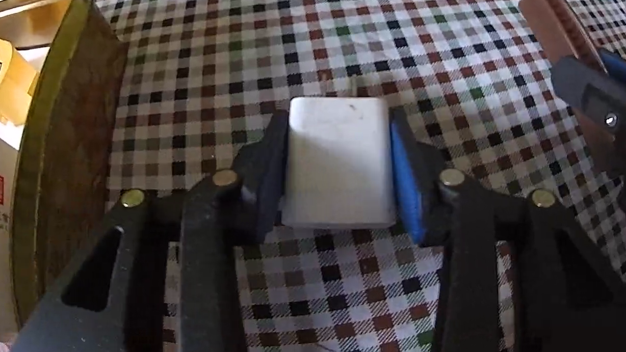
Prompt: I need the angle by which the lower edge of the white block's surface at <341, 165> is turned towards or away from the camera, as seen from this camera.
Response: 9 deg towards the camera

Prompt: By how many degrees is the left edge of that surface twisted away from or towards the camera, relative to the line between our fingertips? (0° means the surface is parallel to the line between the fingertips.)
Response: 1 deg away from the camera

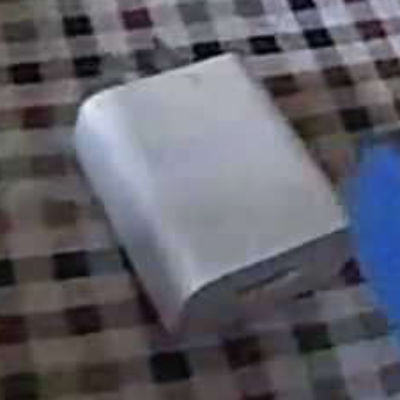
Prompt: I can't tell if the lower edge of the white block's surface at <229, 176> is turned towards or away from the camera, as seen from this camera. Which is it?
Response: Towards the camera

